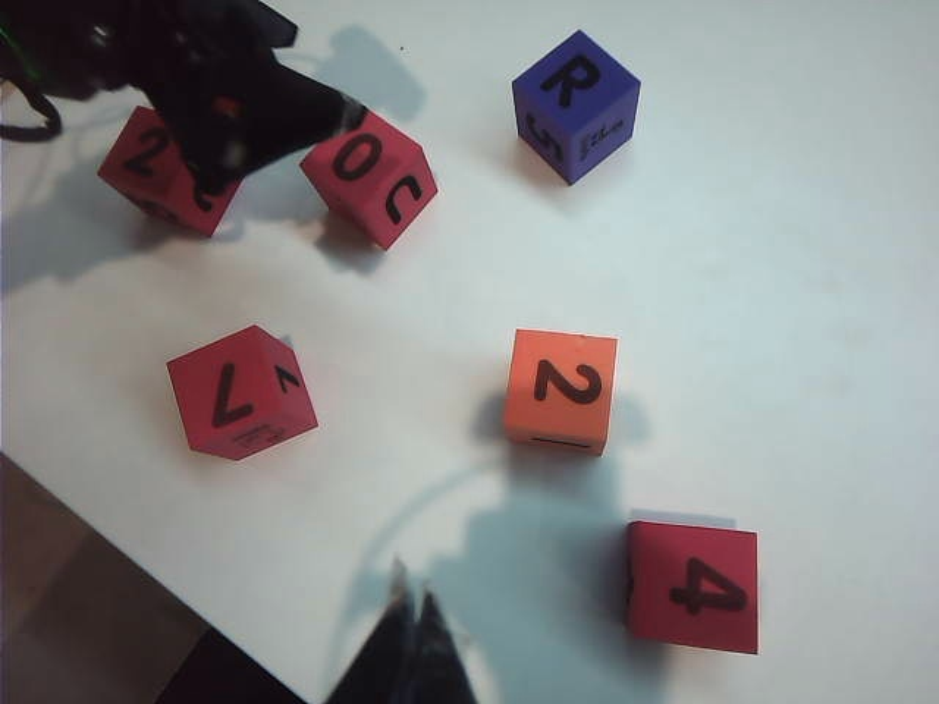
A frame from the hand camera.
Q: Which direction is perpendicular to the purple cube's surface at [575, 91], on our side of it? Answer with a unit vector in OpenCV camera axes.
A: (-0.15, -0.28, -0.95)
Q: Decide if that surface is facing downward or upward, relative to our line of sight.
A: up
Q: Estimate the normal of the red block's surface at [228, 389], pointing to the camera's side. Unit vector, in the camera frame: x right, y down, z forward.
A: (-0.12, -0.28, -0.95)
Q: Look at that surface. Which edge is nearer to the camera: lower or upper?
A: lower
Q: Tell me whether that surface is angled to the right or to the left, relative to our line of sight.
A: left
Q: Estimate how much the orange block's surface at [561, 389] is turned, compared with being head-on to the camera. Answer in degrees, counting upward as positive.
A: 13
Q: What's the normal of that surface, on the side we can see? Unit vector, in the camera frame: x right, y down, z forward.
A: (-0.14, -0.28, -0.95)
